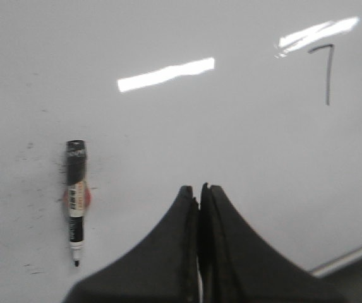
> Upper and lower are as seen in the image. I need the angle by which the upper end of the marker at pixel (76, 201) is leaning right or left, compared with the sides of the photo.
left by 1 deg
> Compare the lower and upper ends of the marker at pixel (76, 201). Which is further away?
lower
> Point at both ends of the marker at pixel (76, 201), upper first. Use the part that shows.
(76, 140) and (77, 266)
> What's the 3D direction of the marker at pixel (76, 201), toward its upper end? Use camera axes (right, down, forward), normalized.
x=0.03, y=-0.98, z=-0.20
